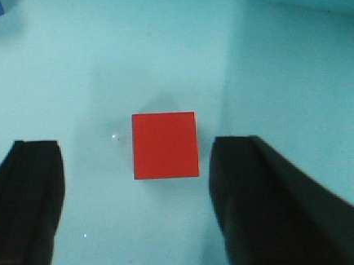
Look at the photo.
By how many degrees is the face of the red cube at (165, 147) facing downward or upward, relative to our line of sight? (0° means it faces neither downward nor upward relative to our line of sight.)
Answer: up by 1°
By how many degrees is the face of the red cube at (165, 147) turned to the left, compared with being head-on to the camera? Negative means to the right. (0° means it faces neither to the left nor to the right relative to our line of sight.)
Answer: -7
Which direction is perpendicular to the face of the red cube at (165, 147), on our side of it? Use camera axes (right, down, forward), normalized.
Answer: [0.14, -0.05, -0.99]
